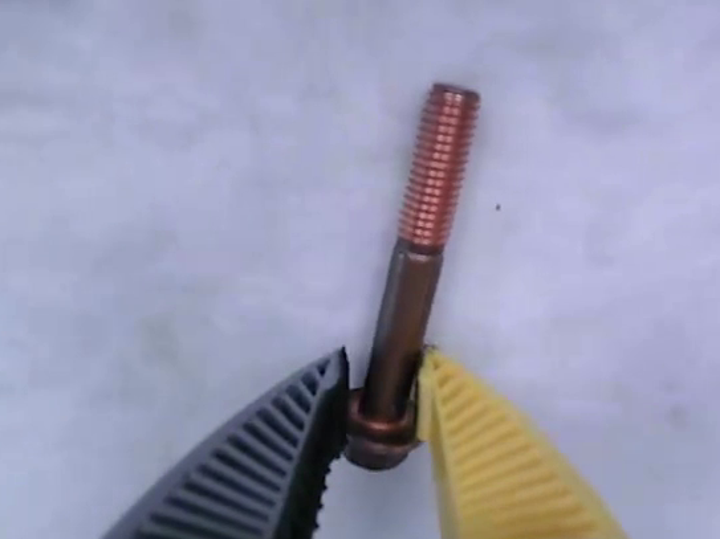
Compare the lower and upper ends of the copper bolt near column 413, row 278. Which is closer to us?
the upper end

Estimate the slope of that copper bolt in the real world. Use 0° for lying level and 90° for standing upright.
7 deg

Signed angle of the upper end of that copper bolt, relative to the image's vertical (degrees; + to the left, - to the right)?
-13

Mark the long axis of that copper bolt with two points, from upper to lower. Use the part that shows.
column 458, row 87 and column 369, row 469

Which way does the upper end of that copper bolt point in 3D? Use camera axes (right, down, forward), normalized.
(0.19, -0.94, -0.28)

